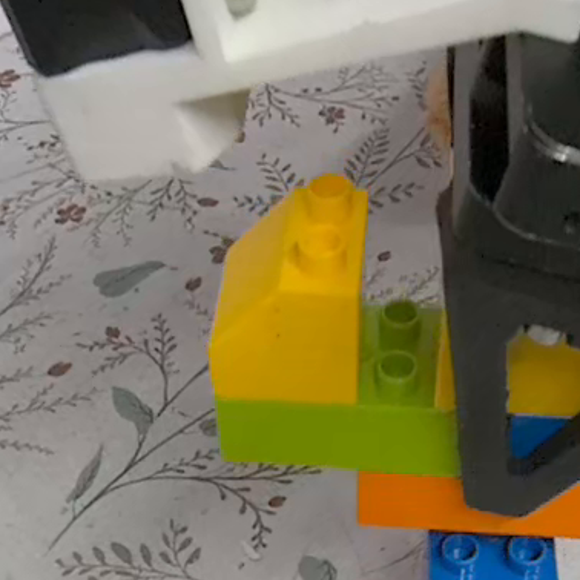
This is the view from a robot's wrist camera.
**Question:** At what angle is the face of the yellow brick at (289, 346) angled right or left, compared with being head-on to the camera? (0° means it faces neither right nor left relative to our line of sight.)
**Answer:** 6° left

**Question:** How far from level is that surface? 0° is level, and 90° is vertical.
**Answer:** 79°

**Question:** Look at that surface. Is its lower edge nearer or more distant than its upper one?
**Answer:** more distant

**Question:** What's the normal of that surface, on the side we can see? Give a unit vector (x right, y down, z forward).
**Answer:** [-0.08, 0.48, -0.87]

